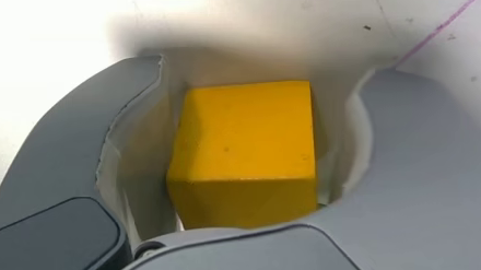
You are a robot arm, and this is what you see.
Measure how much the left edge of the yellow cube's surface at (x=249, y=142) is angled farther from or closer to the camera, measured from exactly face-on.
9 degrees farther from the camera.
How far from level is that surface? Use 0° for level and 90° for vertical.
86 degrees.
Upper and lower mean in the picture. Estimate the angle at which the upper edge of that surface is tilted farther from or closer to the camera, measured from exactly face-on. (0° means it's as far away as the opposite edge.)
41 degrees farther from the camera.
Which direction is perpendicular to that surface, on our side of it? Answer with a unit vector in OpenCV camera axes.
[-0.13, -0.66, -0.74]
